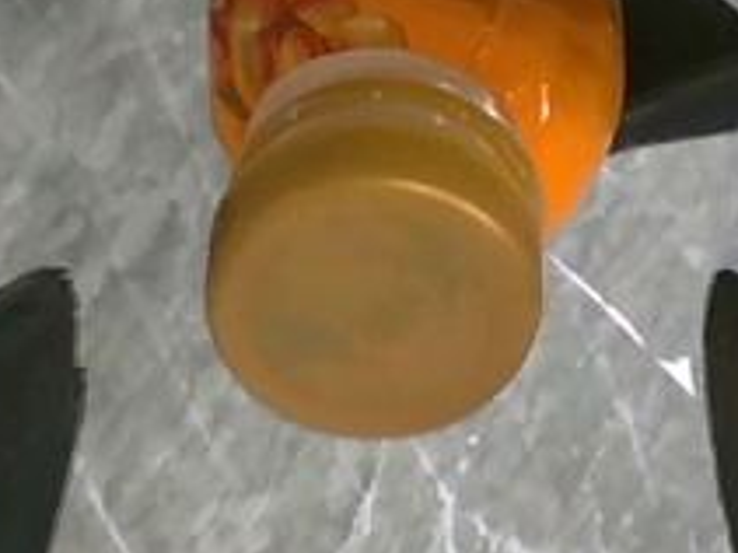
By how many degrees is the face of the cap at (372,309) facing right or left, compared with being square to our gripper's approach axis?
right by 3°
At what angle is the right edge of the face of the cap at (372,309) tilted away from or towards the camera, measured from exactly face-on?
towards by 1°
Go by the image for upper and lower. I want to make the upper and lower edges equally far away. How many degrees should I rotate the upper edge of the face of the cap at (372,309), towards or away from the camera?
turn it away from the camera by 36°
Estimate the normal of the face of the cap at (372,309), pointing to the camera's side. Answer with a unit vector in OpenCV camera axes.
x=-0.01, y=0.57, z=-0.82
